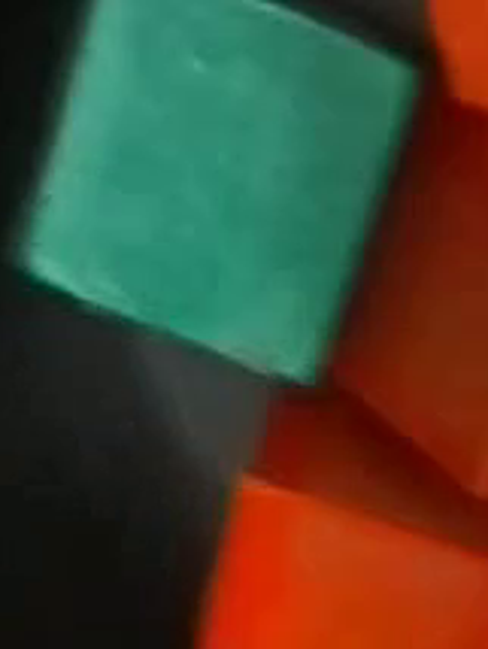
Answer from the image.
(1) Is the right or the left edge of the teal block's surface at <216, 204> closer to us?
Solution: left
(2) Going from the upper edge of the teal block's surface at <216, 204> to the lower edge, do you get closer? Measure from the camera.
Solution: no
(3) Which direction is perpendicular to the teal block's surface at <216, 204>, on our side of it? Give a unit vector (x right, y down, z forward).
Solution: (0.20, 0.29, -0.94)
